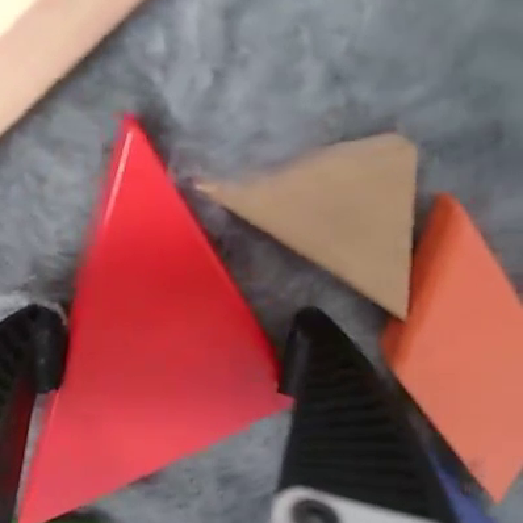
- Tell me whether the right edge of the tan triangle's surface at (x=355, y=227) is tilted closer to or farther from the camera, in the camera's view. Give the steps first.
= Normal (right, down, forward): (0.18, 0.44, -0.88)
Result: Farther.
